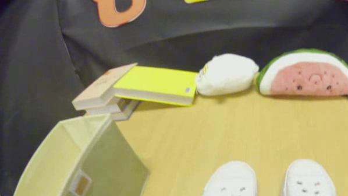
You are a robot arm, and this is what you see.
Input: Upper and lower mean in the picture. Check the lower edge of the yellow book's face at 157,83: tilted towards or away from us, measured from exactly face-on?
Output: towards us
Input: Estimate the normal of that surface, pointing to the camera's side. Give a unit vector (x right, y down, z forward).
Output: (0.04, -0.80, -0.60)
